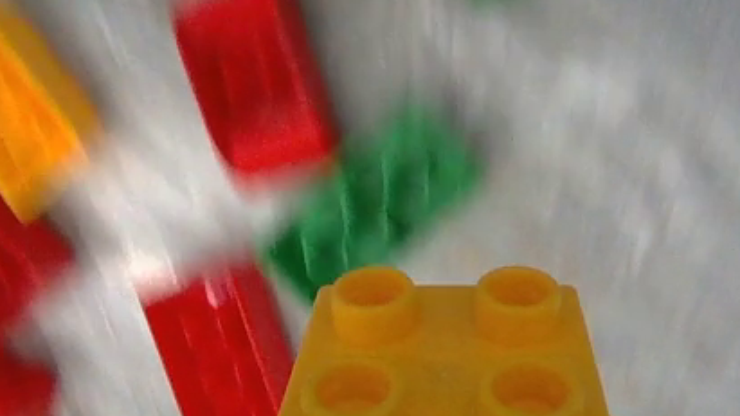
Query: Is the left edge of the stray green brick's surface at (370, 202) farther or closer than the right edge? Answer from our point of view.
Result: Farther
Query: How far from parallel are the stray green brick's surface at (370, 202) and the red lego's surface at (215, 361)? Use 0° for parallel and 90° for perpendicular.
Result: 6°
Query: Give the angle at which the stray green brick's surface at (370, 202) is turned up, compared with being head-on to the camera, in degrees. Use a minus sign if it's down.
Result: -6
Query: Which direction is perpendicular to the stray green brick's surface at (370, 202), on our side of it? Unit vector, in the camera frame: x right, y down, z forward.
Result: x=-0.25, y=0.11, z=-0.96
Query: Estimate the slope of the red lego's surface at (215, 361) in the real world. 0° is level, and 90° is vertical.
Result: 4°
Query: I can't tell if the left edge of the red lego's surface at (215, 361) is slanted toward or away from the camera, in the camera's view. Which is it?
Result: Away
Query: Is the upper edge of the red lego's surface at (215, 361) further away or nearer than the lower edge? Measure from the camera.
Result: Nearer
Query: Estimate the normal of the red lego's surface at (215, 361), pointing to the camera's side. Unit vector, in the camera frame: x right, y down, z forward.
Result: x=-0.16, y=0.17, z=-0.97
